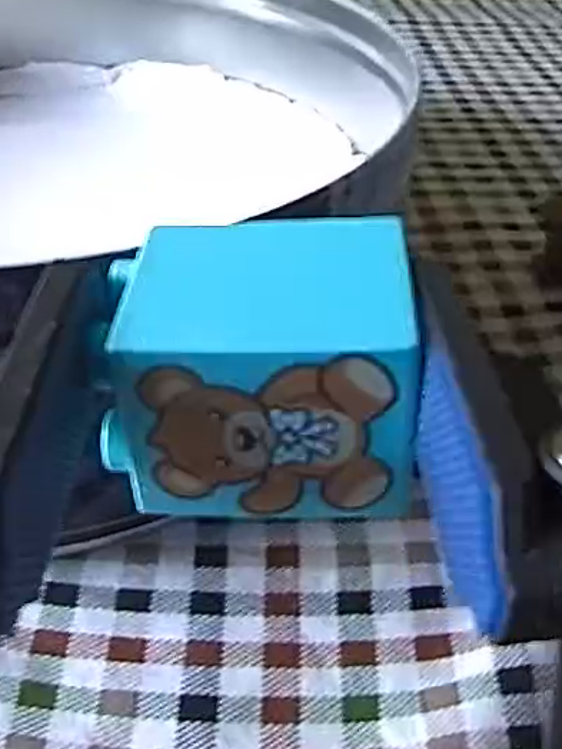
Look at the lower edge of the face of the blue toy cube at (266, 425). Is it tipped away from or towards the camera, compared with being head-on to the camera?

Away

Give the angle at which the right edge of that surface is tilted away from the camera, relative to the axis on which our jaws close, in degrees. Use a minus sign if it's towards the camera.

-5

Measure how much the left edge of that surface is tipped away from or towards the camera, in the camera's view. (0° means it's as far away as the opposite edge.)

Away by 5 deg

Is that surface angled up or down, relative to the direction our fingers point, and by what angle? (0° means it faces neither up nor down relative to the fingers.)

Down by 4 deg

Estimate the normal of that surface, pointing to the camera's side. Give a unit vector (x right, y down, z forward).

x=-0.05, y=0.63, z=-0.77

